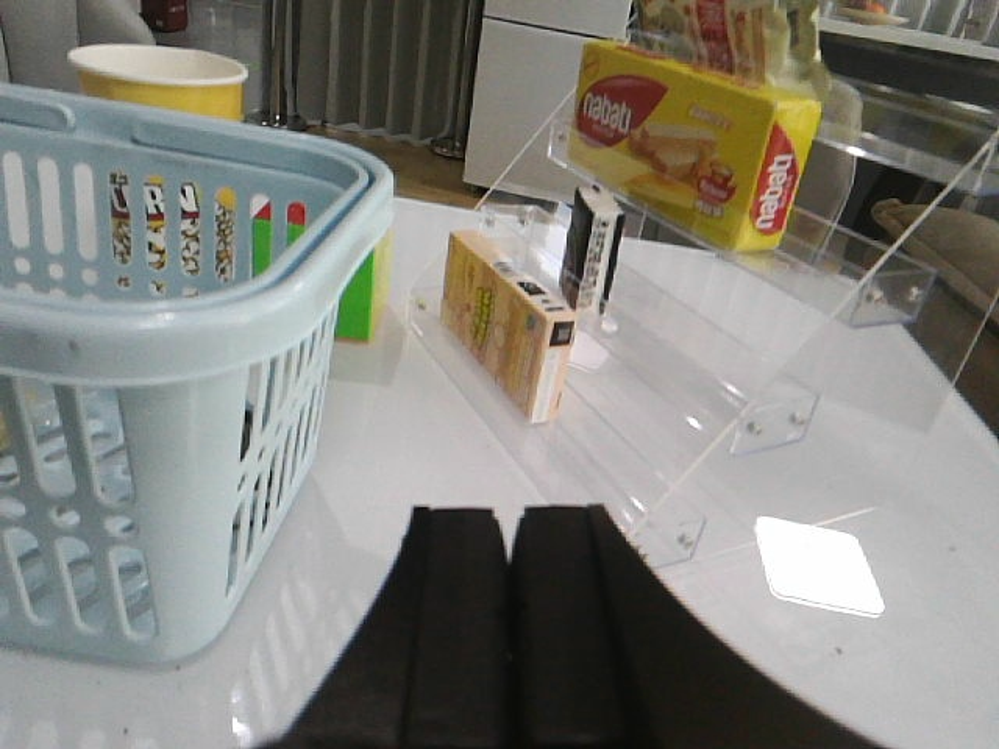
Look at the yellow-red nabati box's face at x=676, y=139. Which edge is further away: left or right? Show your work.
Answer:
Normal (right, down, forward): x=-0.88, y=0.16, z=-0.44
Result: The left edge.
